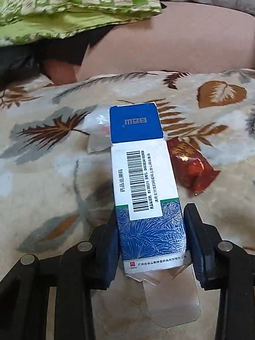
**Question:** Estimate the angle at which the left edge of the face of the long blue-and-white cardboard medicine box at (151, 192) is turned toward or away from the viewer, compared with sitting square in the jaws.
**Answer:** 3° toward

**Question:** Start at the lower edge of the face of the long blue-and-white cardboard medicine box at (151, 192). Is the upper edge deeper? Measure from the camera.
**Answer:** yes

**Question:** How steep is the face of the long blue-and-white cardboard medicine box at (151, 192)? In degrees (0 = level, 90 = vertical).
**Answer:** 15°

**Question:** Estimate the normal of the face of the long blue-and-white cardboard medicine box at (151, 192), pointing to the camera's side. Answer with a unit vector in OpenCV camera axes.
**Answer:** [-0.06, -0.44, -0.90]

